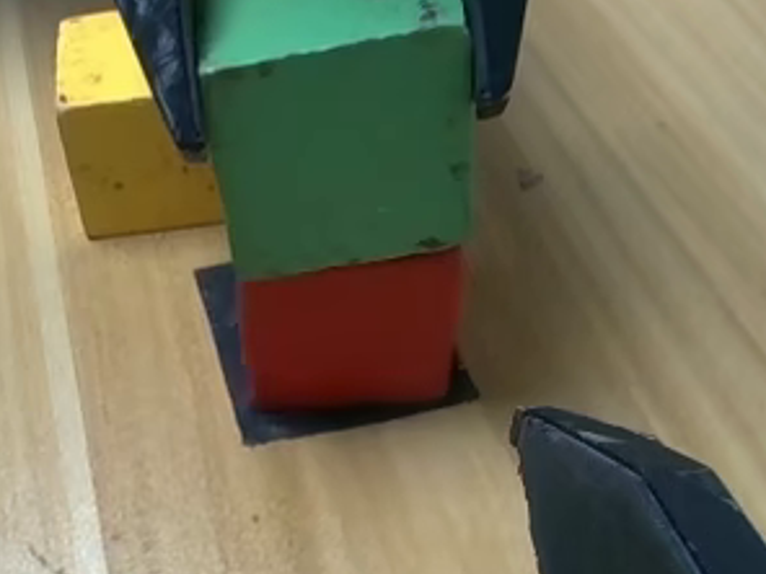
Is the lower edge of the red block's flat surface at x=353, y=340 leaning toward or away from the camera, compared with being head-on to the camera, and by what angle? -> away by 46 degrees
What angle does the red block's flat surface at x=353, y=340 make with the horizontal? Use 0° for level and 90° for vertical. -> 87 degrees
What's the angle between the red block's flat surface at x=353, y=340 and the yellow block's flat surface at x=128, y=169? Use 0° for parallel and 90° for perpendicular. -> 4 degrees
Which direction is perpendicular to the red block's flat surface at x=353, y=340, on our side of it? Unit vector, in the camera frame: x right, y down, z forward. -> [0.13, 0.67, -0.73]
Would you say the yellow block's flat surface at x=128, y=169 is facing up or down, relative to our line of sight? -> down
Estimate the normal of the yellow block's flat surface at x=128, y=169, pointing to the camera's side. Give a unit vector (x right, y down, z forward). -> [0.20, 0.67, -0.72]
